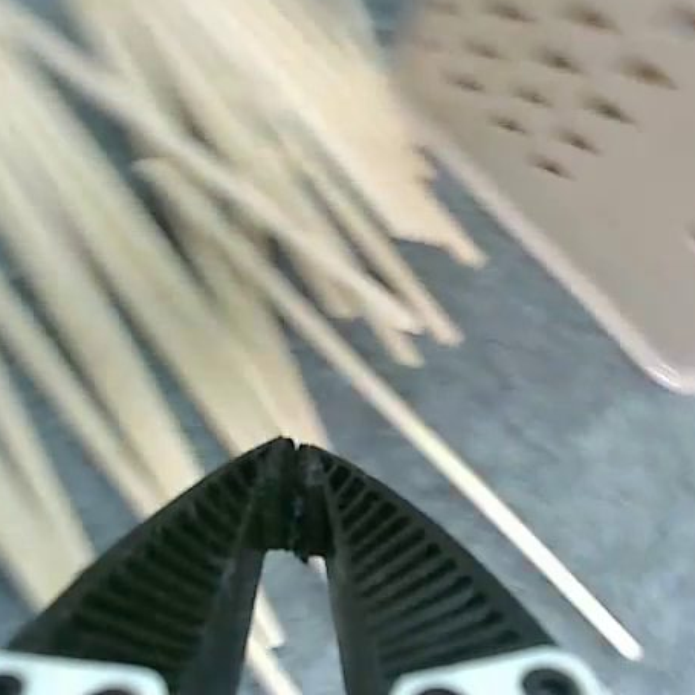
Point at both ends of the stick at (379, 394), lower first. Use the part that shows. (639, 656) and (144, 157)
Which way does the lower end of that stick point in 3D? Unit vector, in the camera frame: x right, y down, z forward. x=0.70, y=0.71, z=0.02
